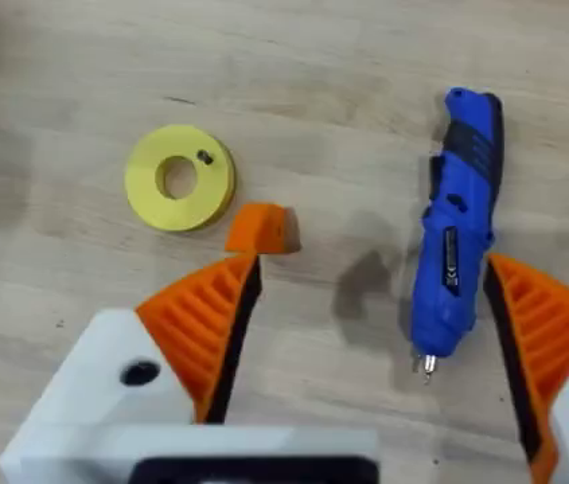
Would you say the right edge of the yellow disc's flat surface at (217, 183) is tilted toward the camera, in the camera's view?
Yes
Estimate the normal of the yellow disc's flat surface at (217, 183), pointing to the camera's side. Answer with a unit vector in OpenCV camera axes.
x=-0.25, y=-0.05, z=-0.97
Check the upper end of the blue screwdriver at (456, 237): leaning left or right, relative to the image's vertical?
Right
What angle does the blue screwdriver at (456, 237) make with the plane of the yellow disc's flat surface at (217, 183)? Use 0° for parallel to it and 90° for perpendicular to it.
3°
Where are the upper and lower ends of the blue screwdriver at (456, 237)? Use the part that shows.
(484, 90) and (428, 382)
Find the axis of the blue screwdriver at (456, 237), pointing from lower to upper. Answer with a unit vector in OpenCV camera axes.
x=0.22, y=-0.97, z=0.05
